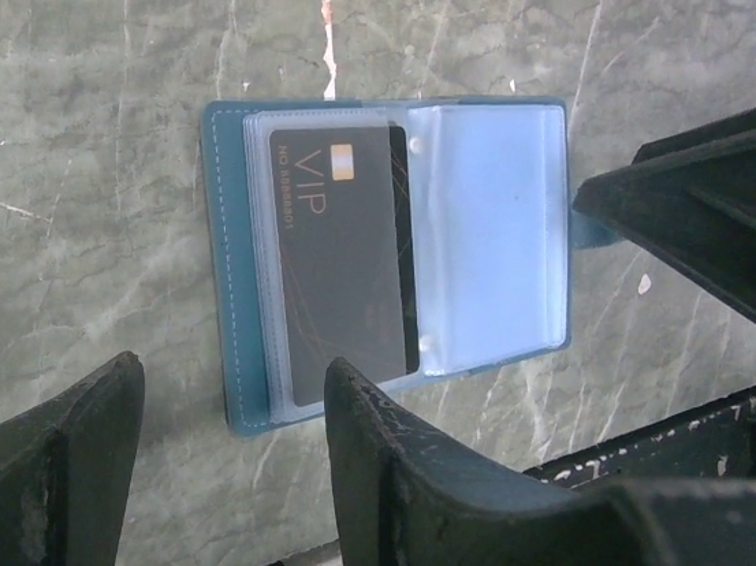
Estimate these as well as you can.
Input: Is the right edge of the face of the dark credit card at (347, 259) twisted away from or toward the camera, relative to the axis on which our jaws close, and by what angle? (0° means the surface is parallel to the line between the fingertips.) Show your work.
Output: Normal (right, down, forward): (0.63, 0.07, -0.78)
Line between the fingertips: (0.98, 0.01, 0.20)
Result: 27 degrees away from the camera
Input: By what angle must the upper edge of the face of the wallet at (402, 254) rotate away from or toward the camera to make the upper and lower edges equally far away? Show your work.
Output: Normal (right, down, forward): (0.62, 0.06, -0.78)
Result: turn it 2 degrees away from the camera
